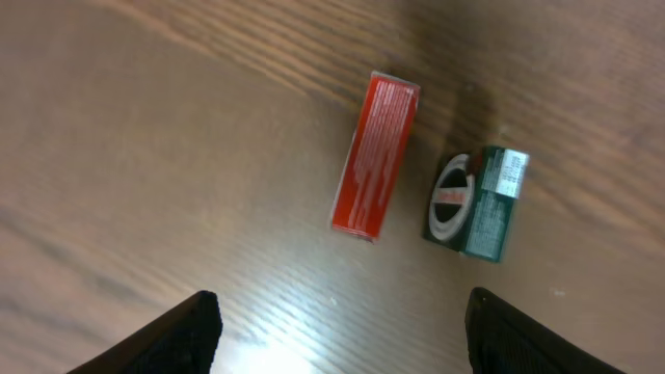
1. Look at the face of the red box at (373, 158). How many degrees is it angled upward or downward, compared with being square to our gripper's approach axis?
Up by 29°
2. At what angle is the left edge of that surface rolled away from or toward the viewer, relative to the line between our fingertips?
Away by 3°
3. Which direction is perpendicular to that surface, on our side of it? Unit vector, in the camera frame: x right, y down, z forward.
x=-0.07, y=-0.05, z=-1.00
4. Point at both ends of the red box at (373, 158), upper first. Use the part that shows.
(398, 77) and (350, 234)
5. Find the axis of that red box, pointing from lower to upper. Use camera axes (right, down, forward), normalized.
x=0.29, y=-0.96, z=0.03
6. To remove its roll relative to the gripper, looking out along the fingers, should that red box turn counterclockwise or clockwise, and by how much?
Turn it CCW by 18°
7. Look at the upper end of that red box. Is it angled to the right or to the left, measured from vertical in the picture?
Right
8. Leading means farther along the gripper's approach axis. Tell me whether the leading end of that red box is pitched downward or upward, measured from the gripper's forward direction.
Up
